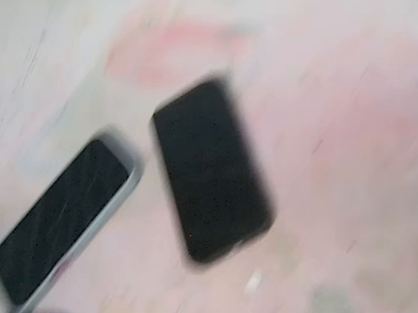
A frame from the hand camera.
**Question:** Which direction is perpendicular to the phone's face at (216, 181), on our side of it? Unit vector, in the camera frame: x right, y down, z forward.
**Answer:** (-0.43, -0.39, -0.81)

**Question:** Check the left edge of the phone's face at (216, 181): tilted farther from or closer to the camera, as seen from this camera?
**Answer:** farther from the camera

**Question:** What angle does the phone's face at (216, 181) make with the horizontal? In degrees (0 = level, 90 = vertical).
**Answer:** 1 degree

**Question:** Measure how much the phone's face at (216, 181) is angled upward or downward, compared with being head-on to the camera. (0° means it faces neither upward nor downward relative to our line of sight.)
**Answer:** 23 degrees upward

